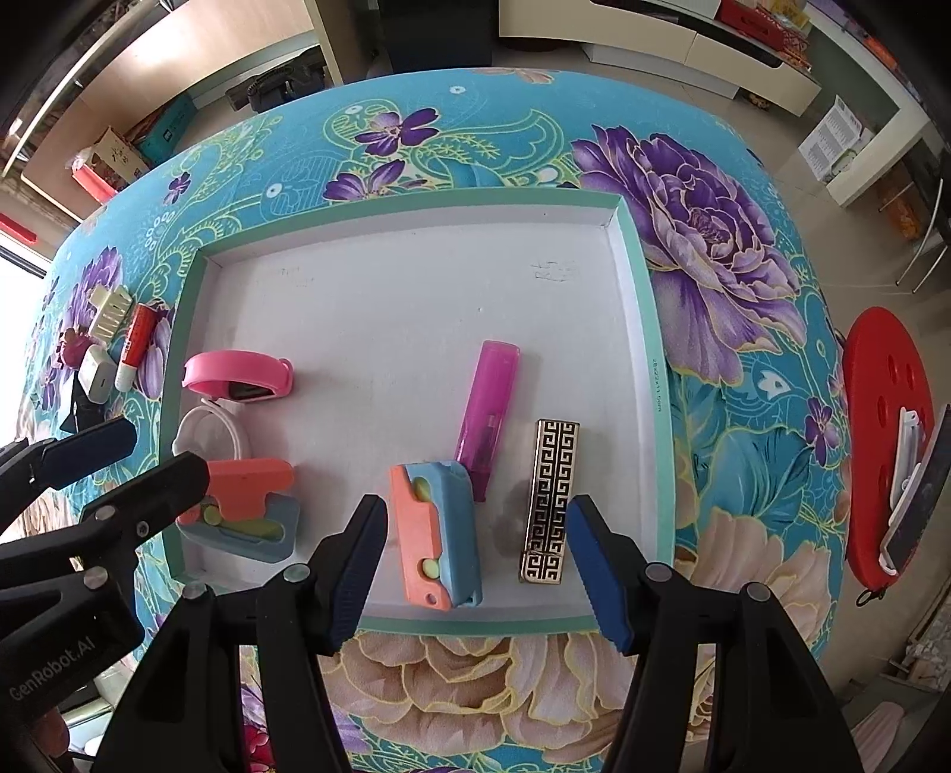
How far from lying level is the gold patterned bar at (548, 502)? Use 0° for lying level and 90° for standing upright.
0 degrees

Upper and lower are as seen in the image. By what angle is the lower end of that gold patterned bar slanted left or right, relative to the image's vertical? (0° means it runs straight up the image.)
Left by 7 degrees

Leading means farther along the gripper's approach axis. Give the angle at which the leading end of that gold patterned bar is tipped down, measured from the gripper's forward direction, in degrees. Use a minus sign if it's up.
-67

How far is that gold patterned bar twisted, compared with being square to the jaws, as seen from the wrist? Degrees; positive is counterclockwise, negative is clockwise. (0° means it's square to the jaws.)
-8

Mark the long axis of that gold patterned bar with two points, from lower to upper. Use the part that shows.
(536, 583) and (557, 420)

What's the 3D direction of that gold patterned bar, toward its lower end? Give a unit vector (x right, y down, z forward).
(-0.12, 0.97, -0.20)

